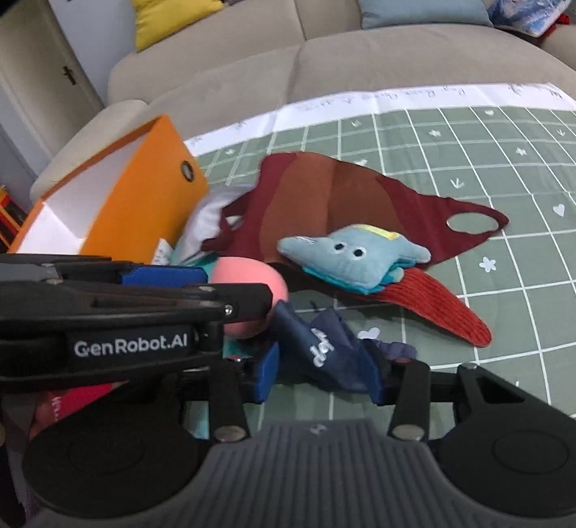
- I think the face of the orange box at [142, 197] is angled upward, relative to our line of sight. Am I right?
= Yes.
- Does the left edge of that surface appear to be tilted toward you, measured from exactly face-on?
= Yes.
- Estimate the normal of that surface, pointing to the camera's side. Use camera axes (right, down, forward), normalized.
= x=0.94, y=-0.21, z=-0.26
